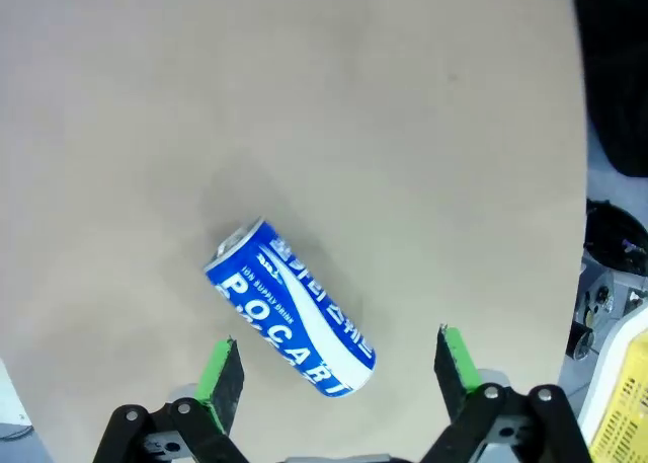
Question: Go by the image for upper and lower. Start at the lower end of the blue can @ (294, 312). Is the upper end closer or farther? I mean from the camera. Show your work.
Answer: Ends: upper (230, 236); lower (360, 387)
Axis, lower to upper (right, down, forward): (-0.57, -0.77, -0.28)
Result: closer

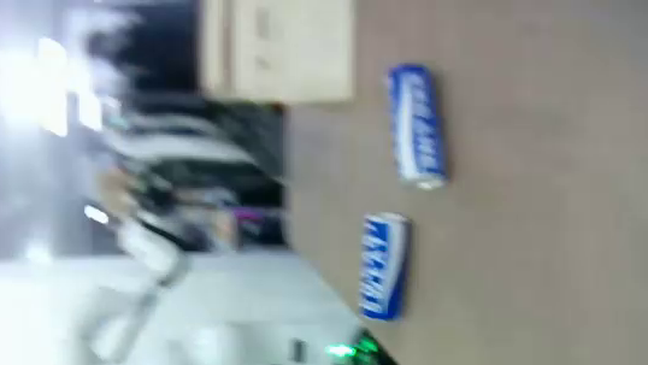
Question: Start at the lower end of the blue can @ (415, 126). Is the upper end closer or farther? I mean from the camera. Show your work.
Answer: Ends: upper (406, 64); lower (423, 188)
Axis, lower to upper (right, down, forward): (-0.07, -0.98, 0.21)
Result: farther

